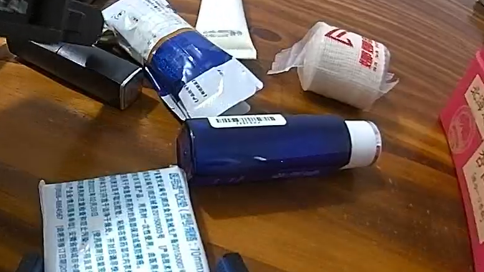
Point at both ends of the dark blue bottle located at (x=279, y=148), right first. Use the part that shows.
(x=380, y=140) and (x=177, y=155)

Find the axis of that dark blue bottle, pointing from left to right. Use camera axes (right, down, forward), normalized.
x=0.94, y=-0.06, z=0.34

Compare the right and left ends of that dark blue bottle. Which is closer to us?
the left end

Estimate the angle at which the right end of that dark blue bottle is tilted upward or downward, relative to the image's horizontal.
upward by 4°

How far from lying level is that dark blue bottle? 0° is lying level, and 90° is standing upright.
1°

